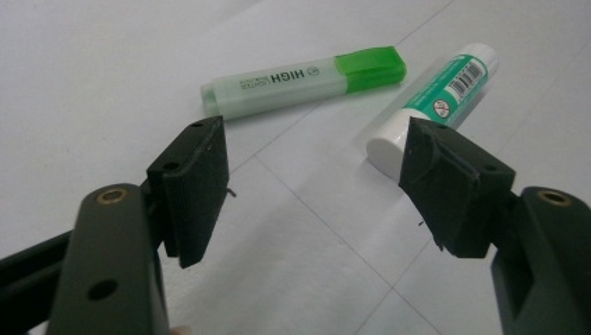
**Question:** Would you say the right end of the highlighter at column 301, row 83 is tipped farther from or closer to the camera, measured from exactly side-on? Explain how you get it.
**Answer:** Ends: right column 405, row 61; left column 202, row 104
Axis, left to right (right, down, forward): x=0.95, y=-0.25, z=0.18
Result: Farther from the camera

